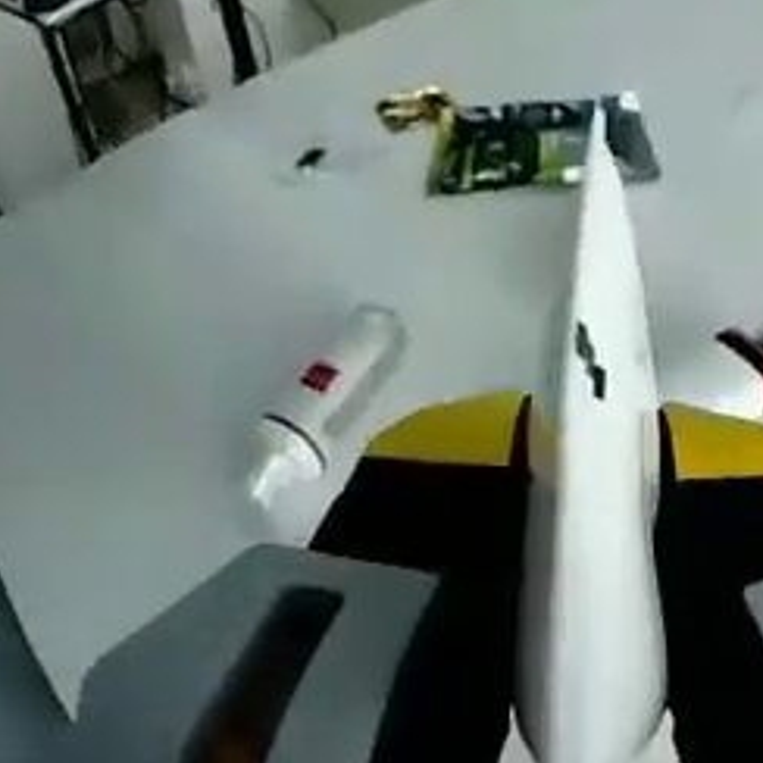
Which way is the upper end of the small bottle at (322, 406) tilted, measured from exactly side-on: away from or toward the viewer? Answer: away from the viewer
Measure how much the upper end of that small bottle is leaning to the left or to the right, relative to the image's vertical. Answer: to the right by 36 degrees
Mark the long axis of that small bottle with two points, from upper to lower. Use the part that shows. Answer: (392, 311) and (253, 500)
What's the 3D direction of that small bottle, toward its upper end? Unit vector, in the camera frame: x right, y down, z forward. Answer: x=0.53, y=-0.76, z=0.38
